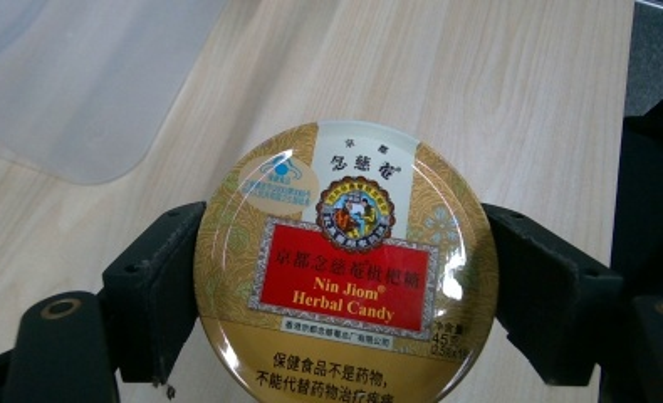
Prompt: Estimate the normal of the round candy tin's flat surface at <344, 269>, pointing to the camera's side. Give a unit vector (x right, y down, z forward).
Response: (0.05, -0.16, -0.99)

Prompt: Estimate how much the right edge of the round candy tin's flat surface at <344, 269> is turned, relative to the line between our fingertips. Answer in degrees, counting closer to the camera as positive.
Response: 1

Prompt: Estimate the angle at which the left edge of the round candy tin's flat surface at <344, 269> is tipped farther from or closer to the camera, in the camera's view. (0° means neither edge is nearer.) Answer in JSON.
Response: {"direction": "closer", "degrees": 5}

